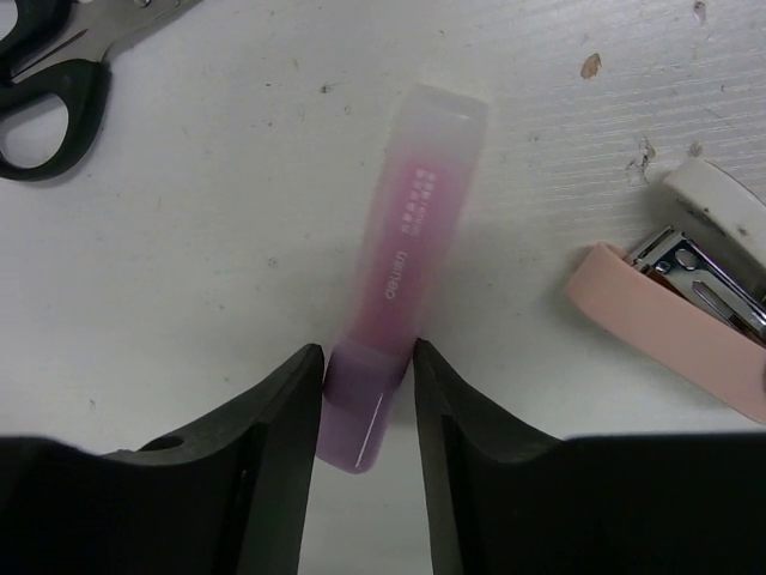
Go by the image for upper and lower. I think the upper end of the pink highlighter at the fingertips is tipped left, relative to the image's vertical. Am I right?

nope

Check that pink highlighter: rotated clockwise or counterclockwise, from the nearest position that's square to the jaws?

clockwise

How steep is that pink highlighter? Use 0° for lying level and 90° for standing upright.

10 deg

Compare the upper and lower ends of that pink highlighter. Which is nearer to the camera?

the upper end

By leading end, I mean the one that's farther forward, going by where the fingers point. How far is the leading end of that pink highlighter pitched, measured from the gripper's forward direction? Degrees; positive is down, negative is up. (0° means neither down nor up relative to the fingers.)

-52

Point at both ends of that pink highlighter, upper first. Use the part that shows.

<448, 91> and <338, 469>

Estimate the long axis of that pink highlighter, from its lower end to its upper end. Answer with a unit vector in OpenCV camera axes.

[0.27, -0.94, -0.19]

